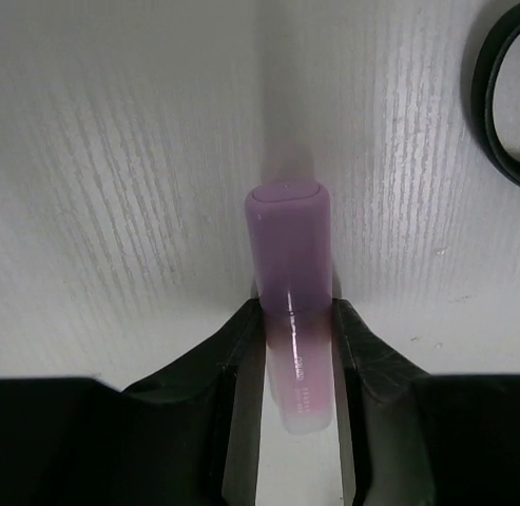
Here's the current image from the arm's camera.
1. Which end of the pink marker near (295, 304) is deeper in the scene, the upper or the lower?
Lower
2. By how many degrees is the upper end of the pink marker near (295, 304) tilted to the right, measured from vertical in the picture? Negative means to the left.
-5
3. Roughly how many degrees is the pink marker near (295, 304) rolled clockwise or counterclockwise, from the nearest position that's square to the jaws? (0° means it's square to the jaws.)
CCW by 1°
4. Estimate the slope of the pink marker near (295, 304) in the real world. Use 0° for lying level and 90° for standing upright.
0°
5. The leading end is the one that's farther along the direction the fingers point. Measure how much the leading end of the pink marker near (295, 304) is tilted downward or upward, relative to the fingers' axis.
Up by 75°
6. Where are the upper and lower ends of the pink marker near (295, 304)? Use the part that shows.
(285, 182) and (307, 433)
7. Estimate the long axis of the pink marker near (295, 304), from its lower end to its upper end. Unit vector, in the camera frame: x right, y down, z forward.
[-0.11, -0.82, -0.57]
